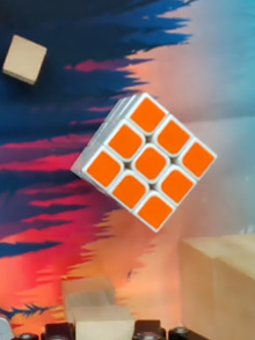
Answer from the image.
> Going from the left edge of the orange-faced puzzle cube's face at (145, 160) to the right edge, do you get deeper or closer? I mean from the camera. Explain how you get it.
Normal (right, down, forward): x=0.22, y=0.07, z=-0.97
Result: deeper
